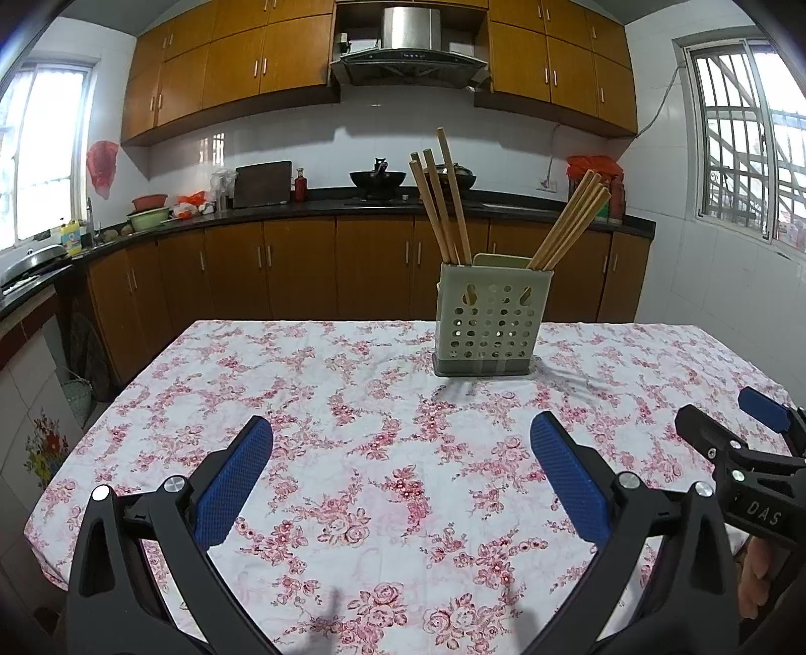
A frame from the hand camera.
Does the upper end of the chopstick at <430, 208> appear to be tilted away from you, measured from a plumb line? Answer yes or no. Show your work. Ends: upper <411, 153>; lower <447, 263>
Axis, lower to upper (right, down, forward): x=-0.32, y=-0.65, z=-0.69
Up: x=0.03, y=-0.90, z=-0.43
Result: no
